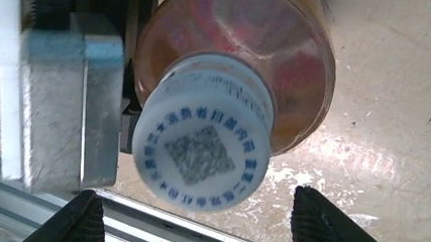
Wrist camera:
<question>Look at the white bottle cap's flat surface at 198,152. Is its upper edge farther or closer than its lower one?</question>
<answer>closer</answer>
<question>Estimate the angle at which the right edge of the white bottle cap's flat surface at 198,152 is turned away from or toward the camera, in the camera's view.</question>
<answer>toward by 4°</answer>
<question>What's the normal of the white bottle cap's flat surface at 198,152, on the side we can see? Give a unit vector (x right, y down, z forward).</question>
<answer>[-0.03, 0.44, -0.90]</answer>
